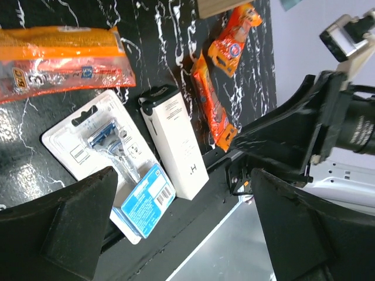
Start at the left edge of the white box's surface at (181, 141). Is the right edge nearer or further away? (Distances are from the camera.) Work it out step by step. Normal (right, down, forward): (0.75, 0.07, -0.66)
Result: Further away
